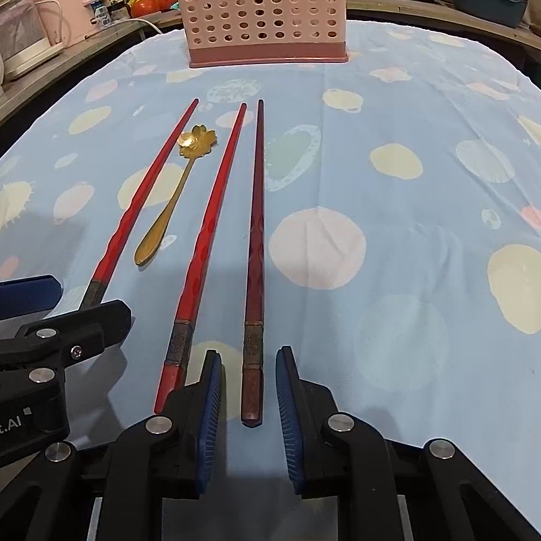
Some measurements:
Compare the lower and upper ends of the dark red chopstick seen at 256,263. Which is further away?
upper
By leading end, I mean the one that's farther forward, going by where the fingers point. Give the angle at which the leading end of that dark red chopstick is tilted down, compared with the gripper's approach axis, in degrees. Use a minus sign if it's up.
-40
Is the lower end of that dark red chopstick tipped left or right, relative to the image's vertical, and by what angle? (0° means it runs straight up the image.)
2° left
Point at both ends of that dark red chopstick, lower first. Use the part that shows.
250,427 and 260,99
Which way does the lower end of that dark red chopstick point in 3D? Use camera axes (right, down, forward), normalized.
(0.00, 0.80, -0.60)
